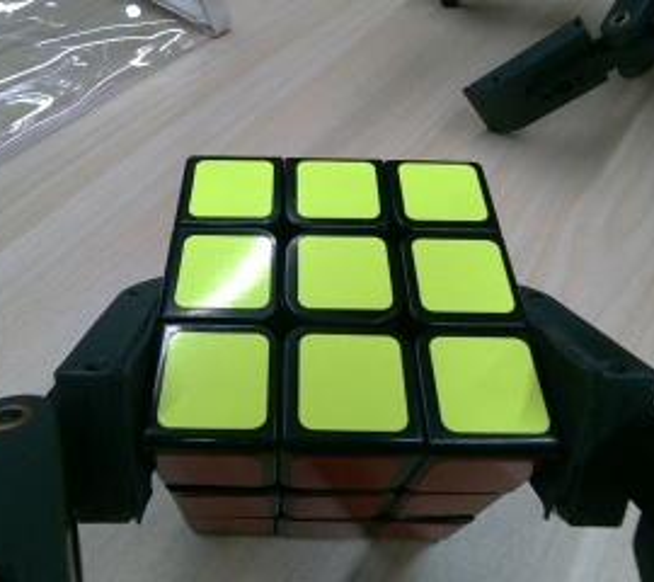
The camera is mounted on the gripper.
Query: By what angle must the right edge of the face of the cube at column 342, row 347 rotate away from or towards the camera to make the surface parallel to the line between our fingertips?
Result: Turn it towards the camera by 1 deg.
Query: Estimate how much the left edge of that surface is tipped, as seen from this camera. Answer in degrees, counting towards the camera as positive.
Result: 7
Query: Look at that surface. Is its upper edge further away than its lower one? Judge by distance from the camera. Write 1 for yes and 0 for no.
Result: 1
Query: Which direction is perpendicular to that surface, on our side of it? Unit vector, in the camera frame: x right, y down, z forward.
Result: (0.08, -0.55, -0.83)
